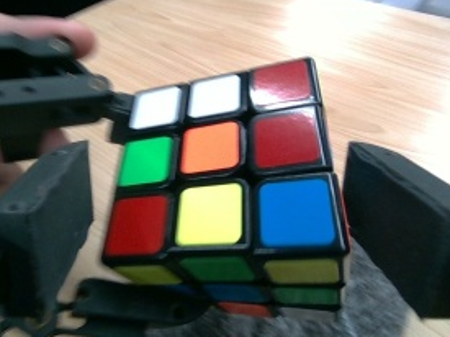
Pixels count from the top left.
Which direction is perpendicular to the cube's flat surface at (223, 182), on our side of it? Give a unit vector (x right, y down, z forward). x=-0.25, y=-0.55, z=-0.80
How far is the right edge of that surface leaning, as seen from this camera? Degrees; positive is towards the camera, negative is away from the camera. 17
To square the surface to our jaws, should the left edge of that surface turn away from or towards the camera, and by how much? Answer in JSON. {"turn": "towards", "degrees": 20}
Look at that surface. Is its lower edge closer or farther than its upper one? Closer
